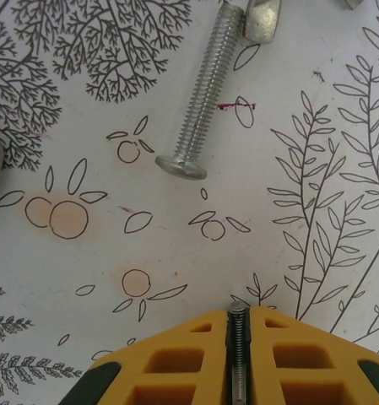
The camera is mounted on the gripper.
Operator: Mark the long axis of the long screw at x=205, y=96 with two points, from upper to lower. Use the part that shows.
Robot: x=234, y=5 and x=180, y=177
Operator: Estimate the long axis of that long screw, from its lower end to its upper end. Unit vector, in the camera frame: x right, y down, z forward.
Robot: x=0.29, y=-0.92, z=-0.26
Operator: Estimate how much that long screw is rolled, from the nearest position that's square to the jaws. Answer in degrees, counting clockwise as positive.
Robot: 21
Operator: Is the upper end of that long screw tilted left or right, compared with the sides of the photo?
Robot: Right
